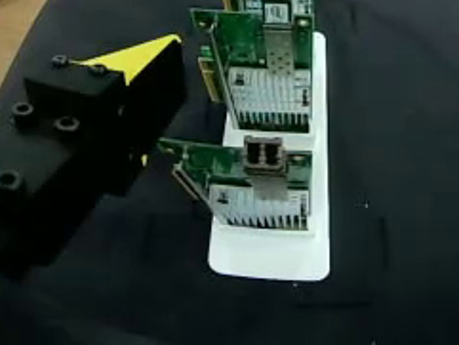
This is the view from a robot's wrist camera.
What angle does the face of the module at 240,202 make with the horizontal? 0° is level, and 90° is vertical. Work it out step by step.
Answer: Normal (right, down, forward): x=-0.09, y=0.91, z=-0.40
Up: x=-0.15, y=-0.34, z=-0.93
Result: 86 degrees
